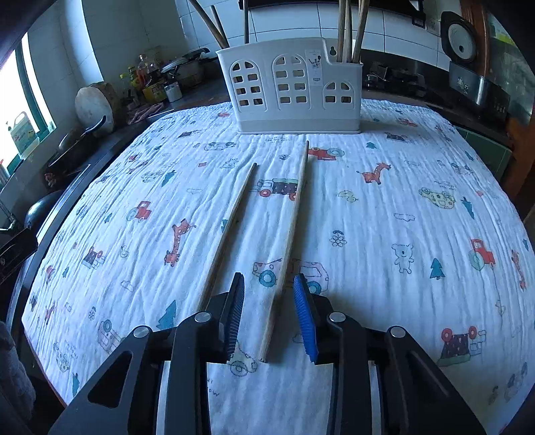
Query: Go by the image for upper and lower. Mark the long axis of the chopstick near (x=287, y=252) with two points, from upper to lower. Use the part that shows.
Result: (x=307, y=140) and (x=261, y=361)
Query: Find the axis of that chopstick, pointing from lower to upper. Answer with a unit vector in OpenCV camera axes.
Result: x=0.23, y=-0.77, z=0.60
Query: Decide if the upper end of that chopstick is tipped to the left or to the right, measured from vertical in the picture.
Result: Right.
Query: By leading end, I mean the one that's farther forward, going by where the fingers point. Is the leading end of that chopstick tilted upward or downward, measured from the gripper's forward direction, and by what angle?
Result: 40 degrees up.
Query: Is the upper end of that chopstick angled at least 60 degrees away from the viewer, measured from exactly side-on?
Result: No.
